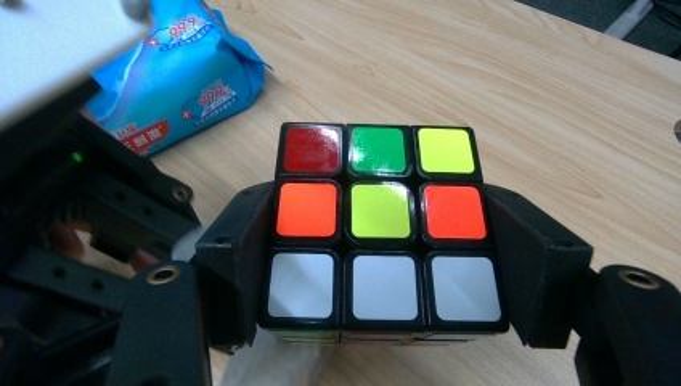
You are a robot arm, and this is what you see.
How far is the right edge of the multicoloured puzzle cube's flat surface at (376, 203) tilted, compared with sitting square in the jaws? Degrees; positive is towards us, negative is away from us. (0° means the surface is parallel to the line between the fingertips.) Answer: -1
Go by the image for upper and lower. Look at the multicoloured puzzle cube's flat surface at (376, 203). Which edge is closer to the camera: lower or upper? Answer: the lower edge
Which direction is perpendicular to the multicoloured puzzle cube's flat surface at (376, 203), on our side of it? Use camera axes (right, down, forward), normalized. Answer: [0.03, -0.47, -0.88]
